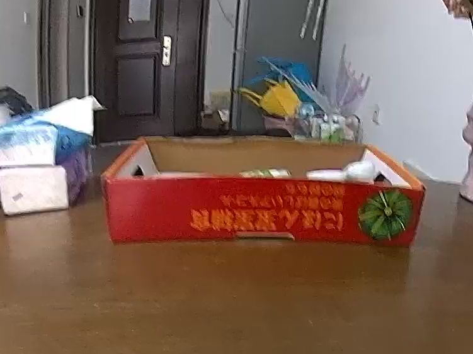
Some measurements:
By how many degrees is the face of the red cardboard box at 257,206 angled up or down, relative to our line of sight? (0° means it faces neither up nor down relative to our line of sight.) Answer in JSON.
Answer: {"direction": "down", "degrees": 22}
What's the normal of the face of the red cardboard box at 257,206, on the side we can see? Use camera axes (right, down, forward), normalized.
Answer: [0.01, 0.31, -0.95]
